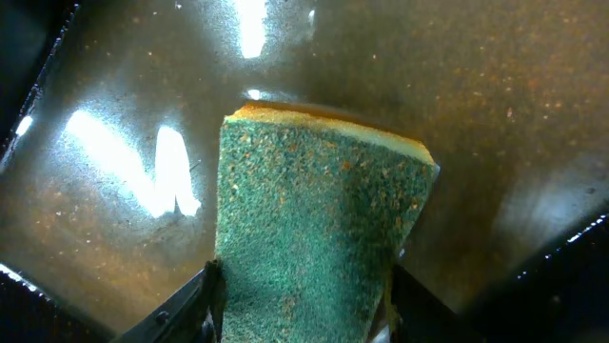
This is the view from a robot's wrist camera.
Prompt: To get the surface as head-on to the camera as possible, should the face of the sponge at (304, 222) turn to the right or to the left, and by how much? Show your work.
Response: Normal (right, down, forward): [-0.10, 0.33, -0.94]
Result: turn it 6° to the right

